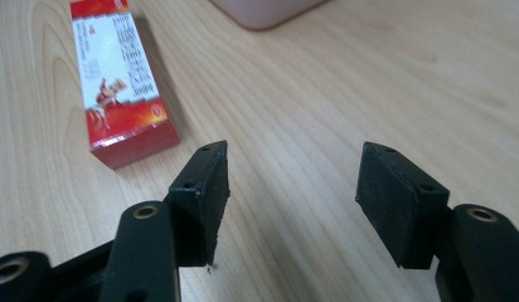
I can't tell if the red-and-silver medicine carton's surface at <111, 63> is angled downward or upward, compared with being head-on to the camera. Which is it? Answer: up
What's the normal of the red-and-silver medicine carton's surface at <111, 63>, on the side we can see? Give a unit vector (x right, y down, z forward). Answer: (-0.07, -0.53, -0.84)
